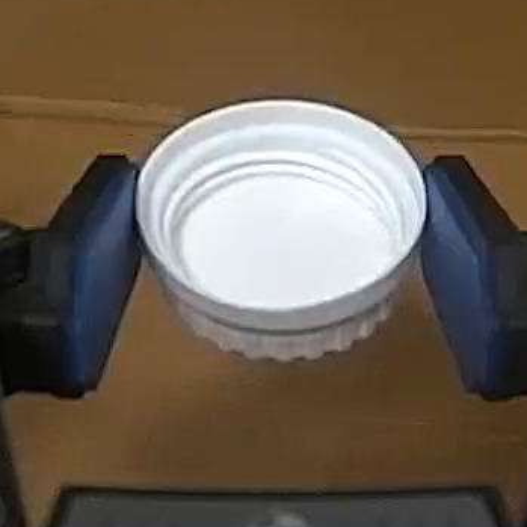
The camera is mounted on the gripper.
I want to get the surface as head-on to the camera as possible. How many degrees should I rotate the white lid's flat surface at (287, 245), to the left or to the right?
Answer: Turn it right by 1°.
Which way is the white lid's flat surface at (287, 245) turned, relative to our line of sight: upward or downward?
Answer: Up.
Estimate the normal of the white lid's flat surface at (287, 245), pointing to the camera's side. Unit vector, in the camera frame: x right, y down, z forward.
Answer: (-0.03, -0.63, -0.78)
